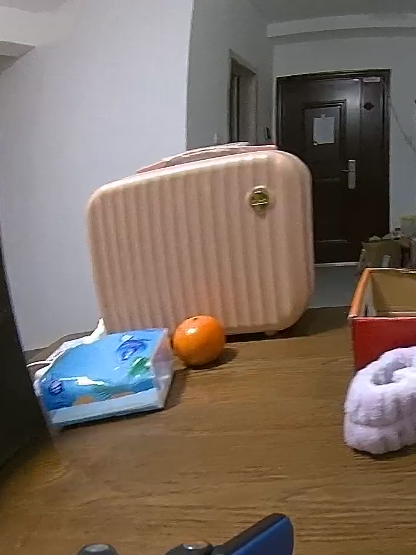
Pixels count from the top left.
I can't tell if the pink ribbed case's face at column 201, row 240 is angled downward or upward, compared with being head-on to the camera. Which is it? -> Downward.
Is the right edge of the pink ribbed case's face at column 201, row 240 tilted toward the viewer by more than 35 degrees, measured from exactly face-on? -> No.
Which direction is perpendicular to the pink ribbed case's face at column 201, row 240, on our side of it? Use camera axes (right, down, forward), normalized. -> x=-0.31, y=0.22, z=-0.93
